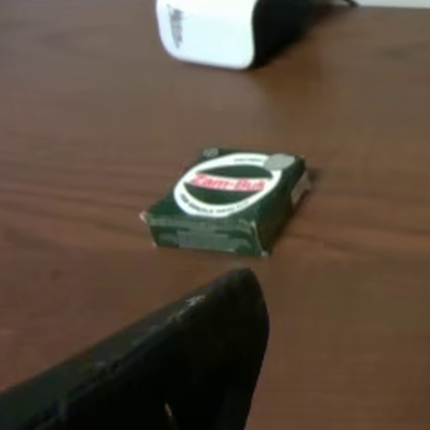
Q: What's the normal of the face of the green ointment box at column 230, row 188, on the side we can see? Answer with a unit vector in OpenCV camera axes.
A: x=-0.25, y=-0.73, z=-0.64
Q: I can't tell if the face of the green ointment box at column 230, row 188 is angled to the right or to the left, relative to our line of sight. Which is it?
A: Left
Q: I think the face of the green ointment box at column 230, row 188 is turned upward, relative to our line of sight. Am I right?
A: Yes
